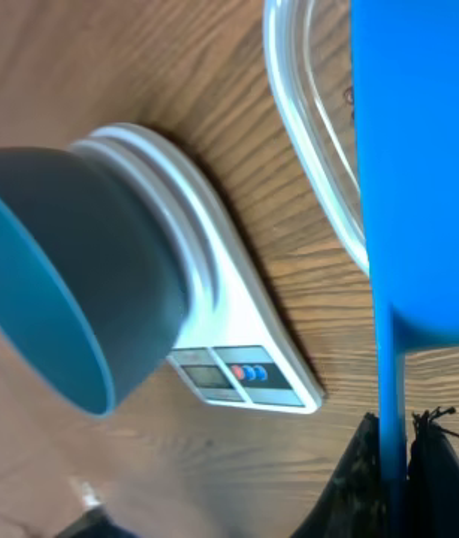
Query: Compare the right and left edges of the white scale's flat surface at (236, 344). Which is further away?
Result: Left
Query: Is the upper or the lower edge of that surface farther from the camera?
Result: Lower
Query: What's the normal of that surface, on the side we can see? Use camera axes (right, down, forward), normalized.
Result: x=-0.70, y=0.51, z=-0.50
